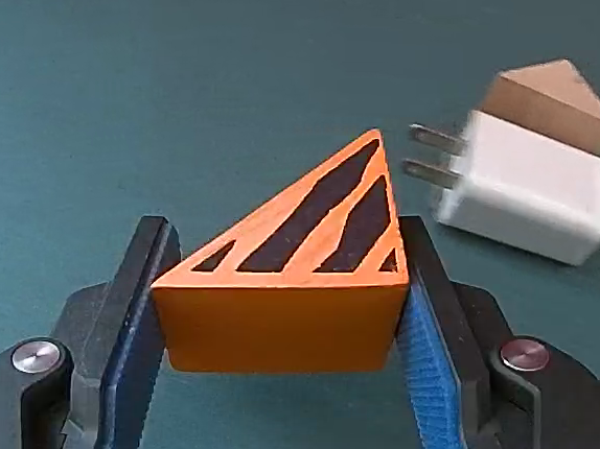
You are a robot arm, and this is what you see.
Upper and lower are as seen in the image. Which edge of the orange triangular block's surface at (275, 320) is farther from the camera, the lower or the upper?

Lower.

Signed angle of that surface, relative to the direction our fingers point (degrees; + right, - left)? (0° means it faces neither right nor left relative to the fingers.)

1

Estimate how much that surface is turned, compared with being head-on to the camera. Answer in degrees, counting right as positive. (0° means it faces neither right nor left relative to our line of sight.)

2

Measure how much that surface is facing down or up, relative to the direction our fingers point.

15 deg down.

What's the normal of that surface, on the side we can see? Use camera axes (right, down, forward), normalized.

(0.05, 0.70, -0.71)

